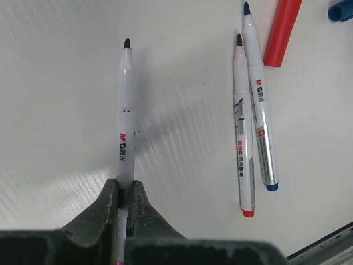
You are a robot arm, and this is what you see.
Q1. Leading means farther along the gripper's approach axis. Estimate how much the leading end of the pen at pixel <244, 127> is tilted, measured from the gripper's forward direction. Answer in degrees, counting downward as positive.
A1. -64

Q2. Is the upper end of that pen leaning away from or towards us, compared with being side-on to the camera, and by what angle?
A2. towards us by 23 degrees

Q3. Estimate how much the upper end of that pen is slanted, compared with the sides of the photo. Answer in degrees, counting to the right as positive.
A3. -3

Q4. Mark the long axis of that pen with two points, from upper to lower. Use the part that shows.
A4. <239, 34> and <247, 217>

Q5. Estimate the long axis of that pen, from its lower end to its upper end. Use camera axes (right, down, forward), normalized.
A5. [-0.15, -0.93, -0.34]

